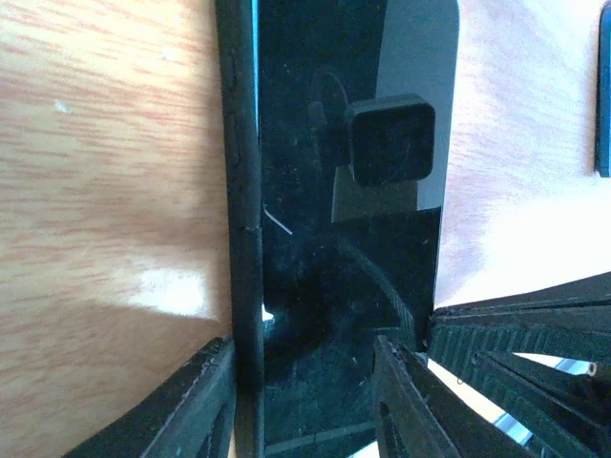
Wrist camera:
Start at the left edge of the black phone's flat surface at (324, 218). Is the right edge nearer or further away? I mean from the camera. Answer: further away
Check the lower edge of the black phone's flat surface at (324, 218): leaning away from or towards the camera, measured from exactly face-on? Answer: away from the camera
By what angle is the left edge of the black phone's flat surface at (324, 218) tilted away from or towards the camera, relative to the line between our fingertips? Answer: towards the camera by 38 degrees
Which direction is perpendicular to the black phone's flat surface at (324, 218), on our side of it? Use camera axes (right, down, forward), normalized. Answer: x=0.61, y=0.16, z=-0.78
